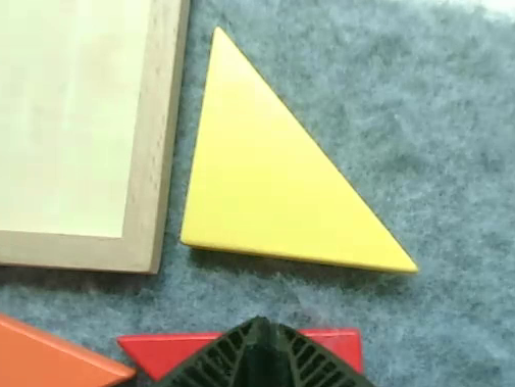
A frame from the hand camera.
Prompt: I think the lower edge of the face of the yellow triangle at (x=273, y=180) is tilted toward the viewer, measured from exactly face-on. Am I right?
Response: yes

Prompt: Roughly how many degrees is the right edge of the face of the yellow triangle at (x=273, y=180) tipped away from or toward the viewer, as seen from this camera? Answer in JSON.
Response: {"direction": "toward", "degrees": 6}

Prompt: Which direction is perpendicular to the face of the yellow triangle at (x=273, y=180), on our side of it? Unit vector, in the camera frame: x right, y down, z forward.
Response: [-0.13, -0.26, -0.96]

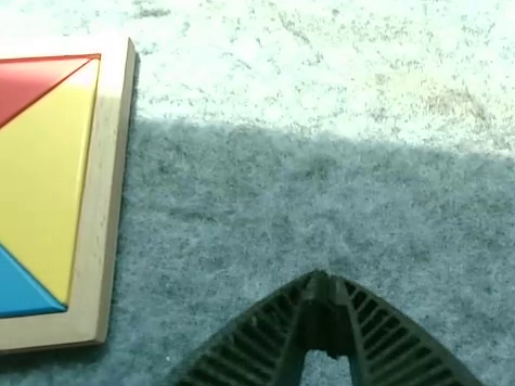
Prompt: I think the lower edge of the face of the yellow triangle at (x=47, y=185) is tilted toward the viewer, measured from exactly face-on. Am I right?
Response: yes

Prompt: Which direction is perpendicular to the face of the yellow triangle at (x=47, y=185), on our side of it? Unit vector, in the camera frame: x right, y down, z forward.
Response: [-0.12, -0.42, -0.90]

